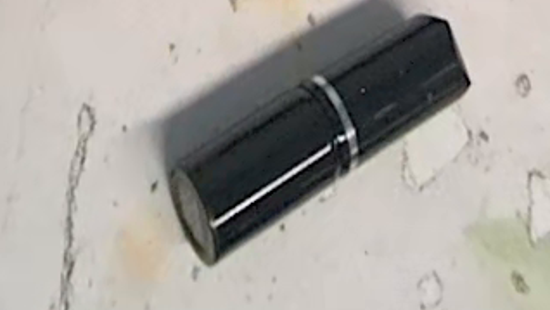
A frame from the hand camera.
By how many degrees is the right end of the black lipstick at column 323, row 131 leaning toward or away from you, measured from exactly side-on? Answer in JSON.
{"direction": "away", "degrees": 20}

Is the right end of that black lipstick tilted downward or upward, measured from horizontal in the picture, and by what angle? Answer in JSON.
{"direction": "up", "degrees": 34}

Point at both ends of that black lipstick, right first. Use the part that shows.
column 458, row 41 and column 181, row 226

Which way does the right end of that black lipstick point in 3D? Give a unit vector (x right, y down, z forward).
(0.84, -0.45, 0.30)

